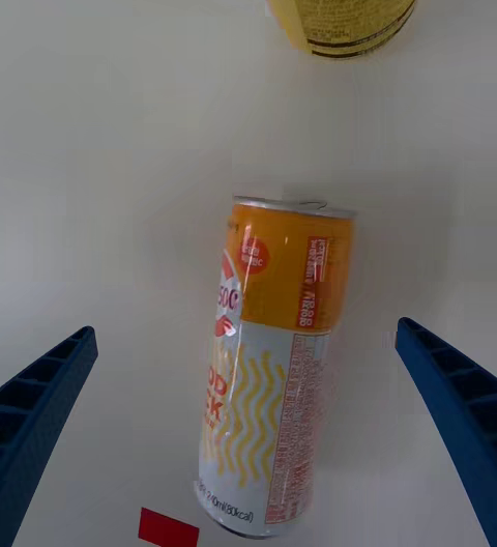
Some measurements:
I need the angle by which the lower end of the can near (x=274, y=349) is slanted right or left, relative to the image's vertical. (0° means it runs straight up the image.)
Left by 7 deg
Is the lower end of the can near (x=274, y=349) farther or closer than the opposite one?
Farther
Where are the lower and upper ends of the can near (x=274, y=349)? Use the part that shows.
(x=249, y=537) and (x=293, y=199)
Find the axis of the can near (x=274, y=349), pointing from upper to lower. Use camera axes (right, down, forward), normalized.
x=-0.12, y=0.97, z=0.22
